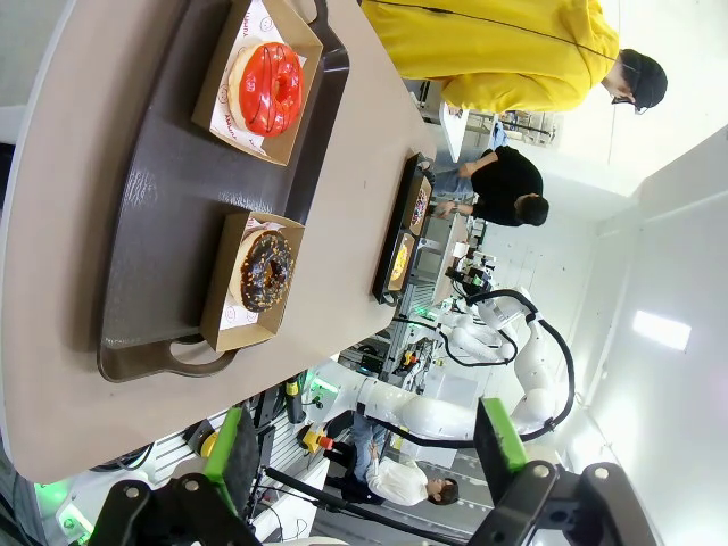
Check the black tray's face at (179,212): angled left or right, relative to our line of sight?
right

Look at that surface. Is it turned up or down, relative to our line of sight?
down

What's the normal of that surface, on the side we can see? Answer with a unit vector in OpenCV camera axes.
[0.91, 0.27, -0.31]

